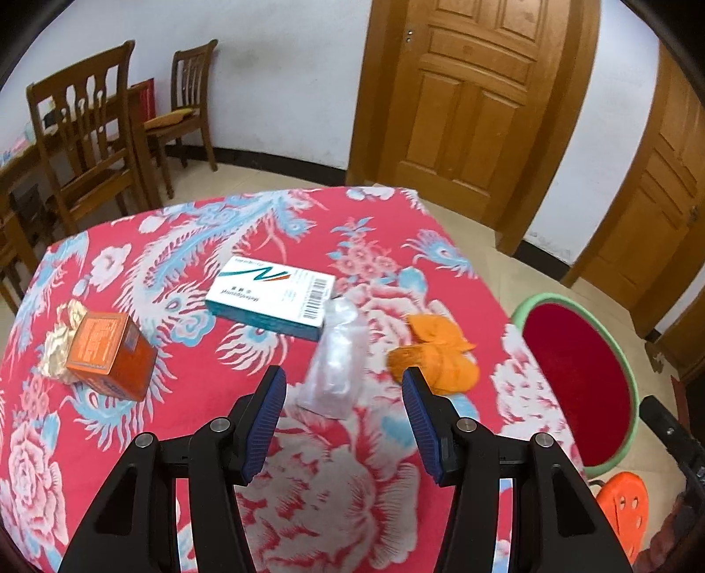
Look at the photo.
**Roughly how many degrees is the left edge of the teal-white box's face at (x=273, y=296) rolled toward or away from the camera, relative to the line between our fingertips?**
6° toward the camera

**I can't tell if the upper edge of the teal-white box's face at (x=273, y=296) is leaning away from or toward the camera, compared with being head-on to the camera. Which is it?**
away from the camera

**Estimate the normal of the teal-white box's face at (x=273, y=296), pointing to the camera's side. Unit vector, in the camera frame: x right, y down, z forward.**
x=0.14, y=-0.66, z=-0.74

